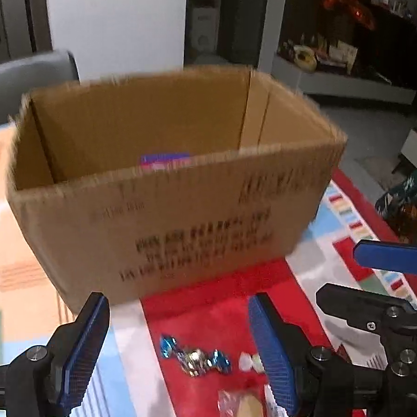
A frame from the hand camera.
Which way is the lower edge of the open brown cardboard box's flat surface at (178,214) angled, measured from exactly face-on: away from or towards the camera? away
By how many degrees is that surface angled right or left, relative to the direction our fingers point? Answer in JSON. {"direction": "right", "degrees": 22}
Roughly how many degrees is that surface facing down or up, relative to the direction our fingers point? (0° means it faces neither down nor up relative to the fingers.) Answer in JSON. {"direction": "down", "degrees": 36}
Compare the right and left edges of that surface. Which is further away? the right edge
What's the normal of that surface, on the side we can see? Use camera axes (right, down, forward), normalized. (0.38, 0.71, -0.60)
